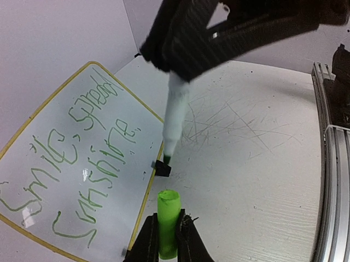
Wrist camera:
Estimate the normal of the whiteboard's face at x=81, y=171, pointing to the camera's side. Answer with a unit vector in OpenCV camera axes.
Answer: x=0.72, y=-0.37, z=-0.59
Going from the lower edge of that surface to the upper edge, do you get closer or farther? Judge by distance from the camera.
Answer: farther
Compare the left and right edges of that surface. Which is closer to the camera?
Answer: the left edge
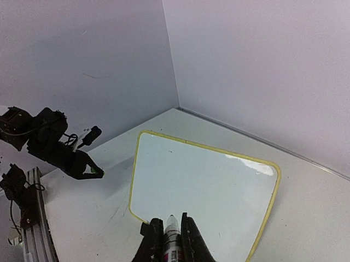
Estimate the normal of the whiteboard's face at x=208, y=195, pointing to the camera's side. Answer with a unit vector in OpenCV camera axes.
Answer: x=-0.57, y=-0.06, z=-0.82
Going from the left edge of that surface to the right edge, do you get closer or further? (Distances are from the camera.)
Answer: closer
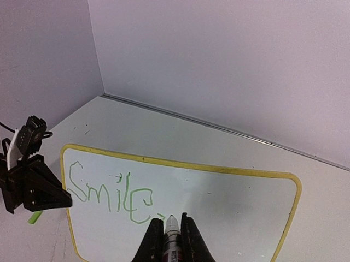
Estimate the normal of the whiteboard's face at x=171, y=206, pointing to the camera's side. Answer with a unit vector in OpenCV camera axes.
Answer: x=-0.17, y=0.11, z=-0.98
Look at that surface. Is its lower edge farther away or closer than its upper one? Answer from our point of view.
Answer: farther away
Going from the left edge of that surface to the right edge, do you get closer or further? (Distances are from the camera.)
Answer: closer
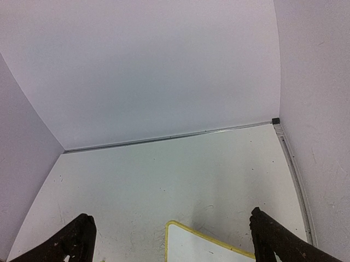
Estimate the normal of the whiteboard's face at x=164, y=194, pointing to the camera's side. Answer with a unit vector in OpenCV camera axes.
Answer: x=-0.29, y=-0.74, z=-0.61
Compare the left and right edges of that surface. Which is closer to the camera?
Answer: the right edge
